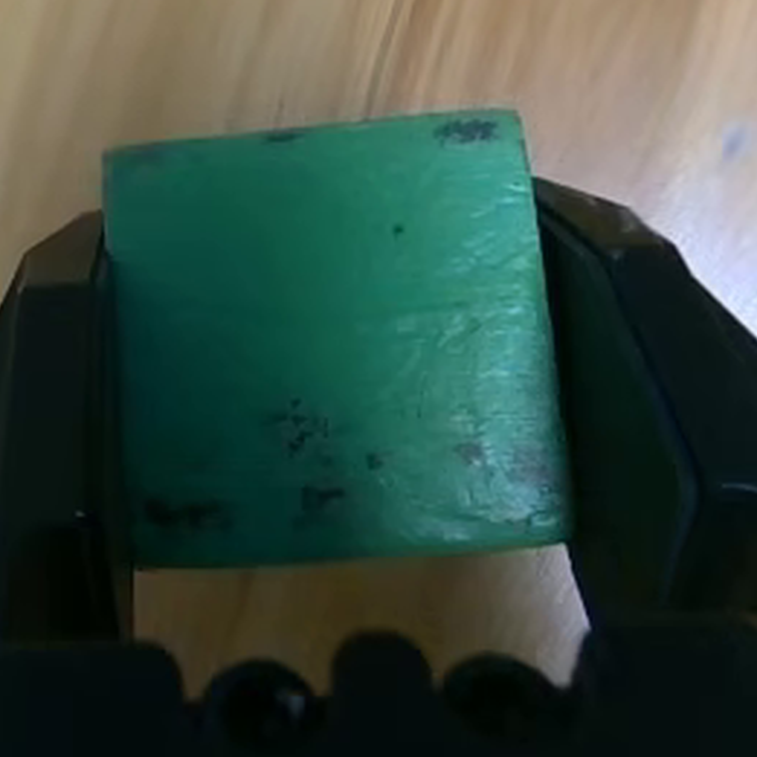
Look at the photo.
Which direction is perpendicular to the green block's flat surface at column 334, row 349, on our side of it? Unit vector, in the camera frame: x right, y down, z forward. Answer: x=0.05, y=-0.03, z=-1.00
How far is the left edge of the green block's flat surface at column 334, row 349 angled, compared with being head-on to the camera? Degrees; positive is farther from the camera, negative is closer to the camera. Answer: -1
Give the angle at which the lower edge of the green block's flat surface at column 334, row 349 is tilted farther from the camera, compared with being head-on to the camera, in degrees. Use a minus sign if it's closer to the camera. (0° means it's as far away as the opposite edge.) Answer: -3
